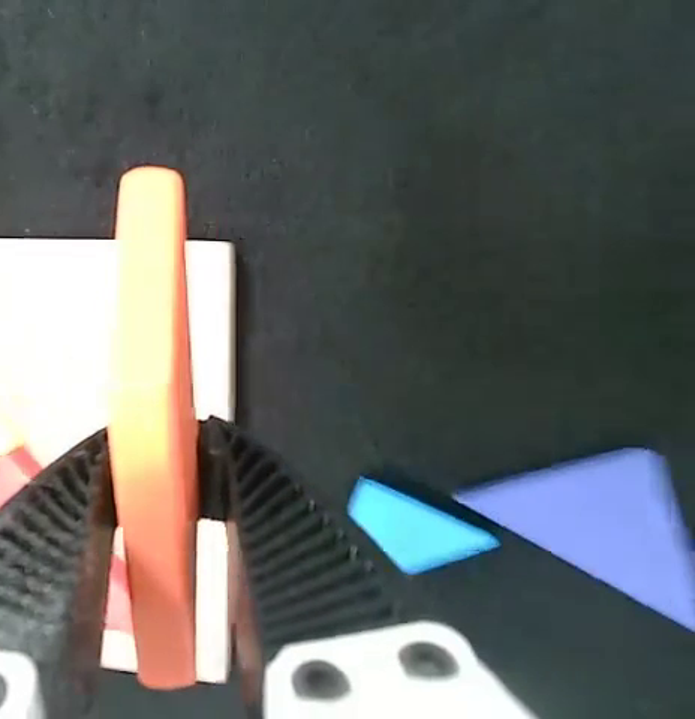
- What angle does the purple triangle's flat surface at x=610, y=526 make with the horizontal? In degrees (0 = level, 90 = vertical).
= 3°.
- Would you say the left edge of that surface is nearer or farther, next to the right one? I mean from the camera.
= Nearer.
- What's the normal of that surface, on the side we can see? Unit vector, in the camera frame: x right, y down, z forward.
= [0.07, 0.02, -1.00]
